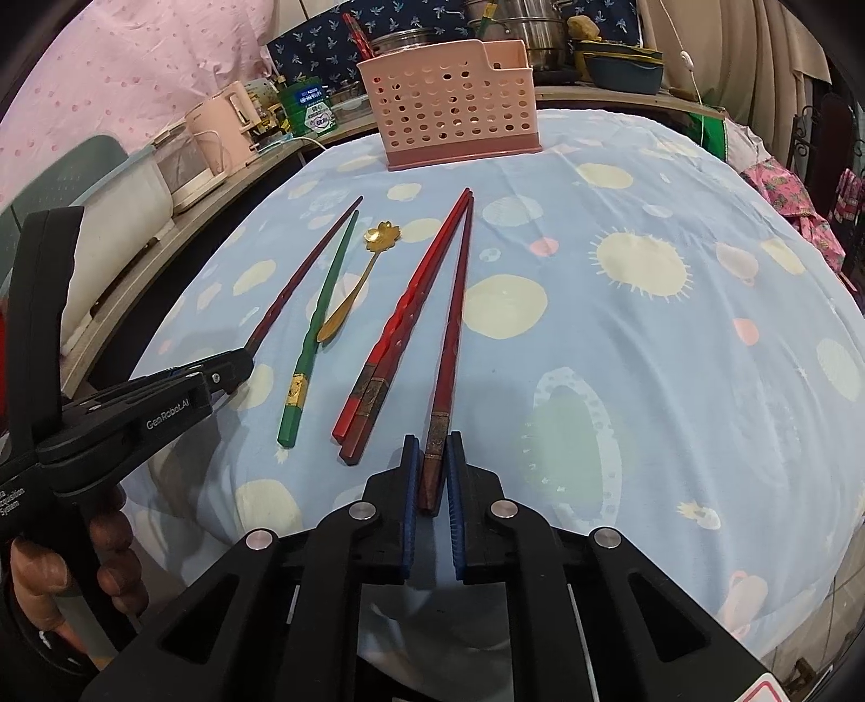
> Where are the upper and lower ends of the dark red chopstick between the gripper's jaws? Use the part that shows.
(471, 196) and (424, 514)
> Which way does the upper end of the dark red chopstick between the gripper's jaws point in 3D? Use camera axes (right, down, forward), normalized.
[0.14, -0.75, 0.64]
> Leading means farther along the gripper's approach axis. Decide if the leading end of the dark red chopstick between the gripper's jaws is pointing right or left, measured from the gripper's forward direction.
right
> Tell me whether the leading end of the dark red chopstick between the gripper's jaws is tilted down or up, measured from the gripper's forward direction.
up
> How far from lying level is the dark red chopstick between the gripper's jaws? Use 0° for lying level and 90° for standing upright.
2 degrees
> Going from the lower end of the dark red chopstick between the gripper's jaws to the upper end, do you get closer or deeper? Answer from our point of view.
deeper
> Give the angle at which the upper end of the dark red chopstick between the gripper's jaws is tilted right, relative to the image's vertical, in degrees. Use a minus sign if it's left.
8
